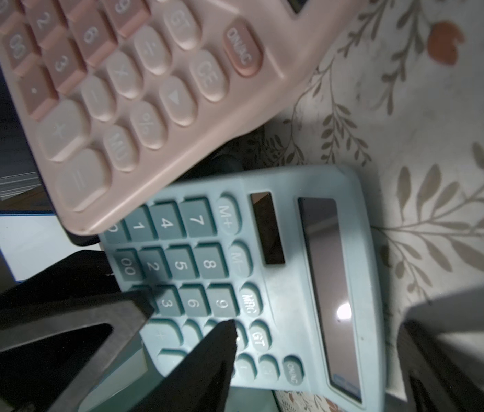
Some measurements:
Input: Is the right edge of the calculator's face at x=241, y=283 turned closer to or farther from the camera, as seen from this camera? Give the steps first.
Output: Normal (right, down, forward): (-0.49, 0.30, -0.82)
Result: closer
